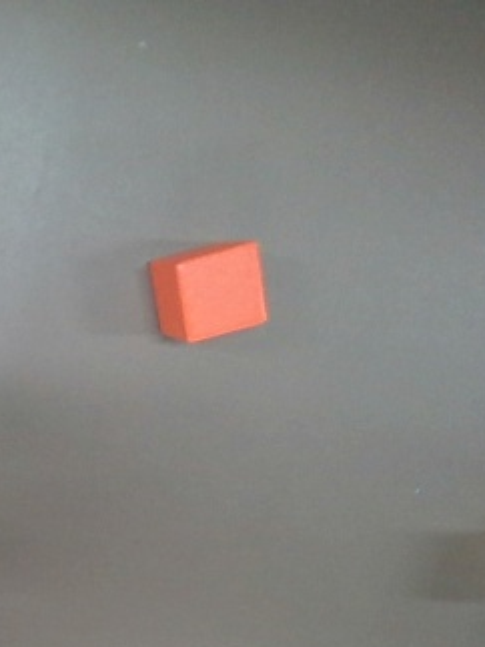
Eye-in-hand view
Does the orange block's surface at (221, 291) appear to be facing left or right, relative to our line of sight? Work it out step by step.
Normal (right, down, forward): x=0.41, y=0.06, z=-0.91
Result: right
